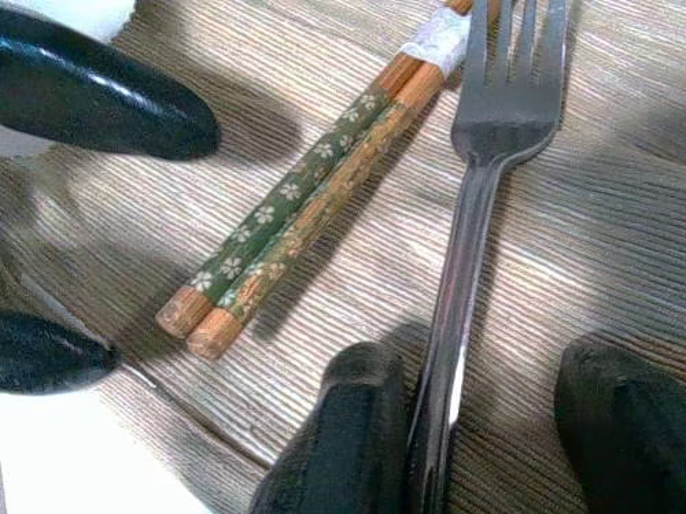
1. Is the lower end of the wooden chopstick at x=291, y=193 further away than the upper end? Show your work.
Ends: lower x=169, y=333; upper x=414, y=53
Axis, upper to lower (right, down, forward): x=-0.58, y=0.74, z=-0.34
Result: no
